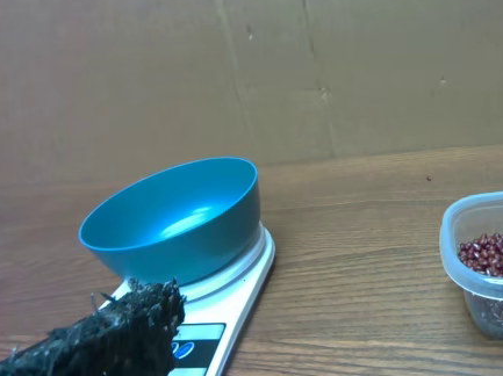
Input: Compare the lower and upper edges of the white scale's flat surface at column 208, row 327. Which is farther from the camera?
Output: Upper.
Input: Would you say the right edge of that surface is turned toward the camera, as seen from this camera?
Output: Yes.
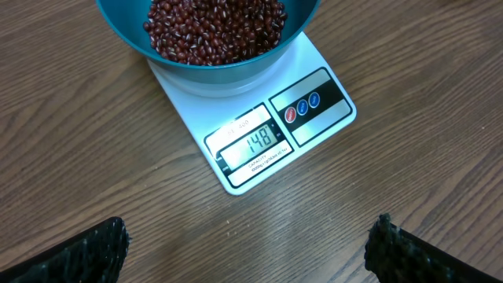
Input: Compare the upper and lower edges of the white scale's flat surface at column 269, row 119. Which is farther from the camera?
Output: Upper.
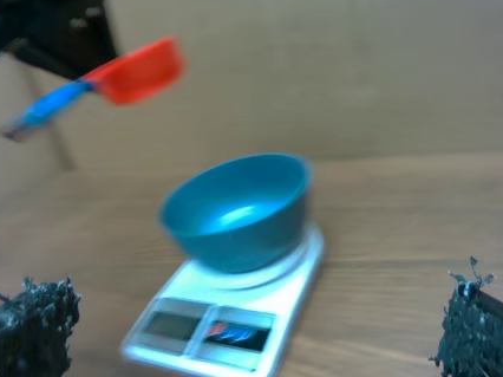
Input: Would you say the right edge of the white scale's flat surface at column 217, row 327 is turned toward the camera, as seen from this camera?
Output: Yes.
